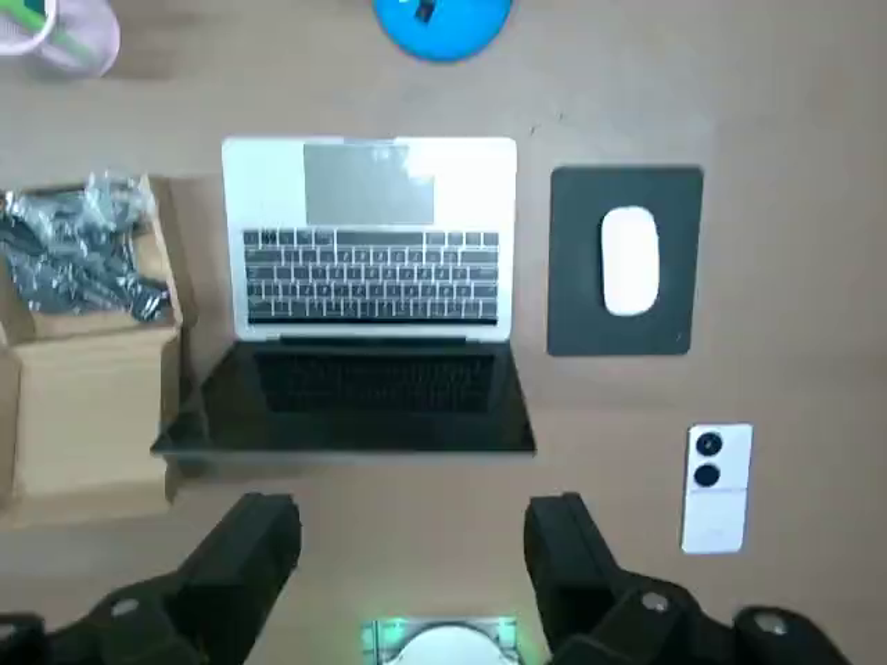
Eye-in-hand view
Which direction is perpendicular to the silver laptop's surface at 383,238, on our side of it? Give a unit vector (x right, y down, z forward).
x=0.00, y=0.19, z=-0.98
